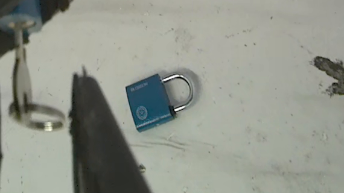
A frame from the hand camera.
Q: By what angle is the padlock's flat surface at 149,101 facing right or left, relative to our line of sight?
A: left by 18 degrees
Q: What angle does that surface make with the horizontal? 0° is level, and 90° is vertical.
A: 3 degrees
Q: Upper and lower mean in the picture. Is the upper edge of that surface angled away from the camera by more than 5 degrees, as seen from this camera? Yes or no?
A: yes
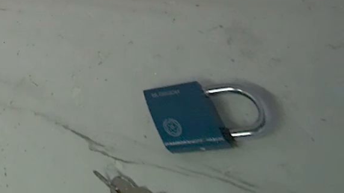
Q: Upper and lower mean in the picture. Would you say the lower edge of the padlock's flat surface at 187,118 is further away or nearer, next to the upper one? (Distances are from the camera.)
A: nearer
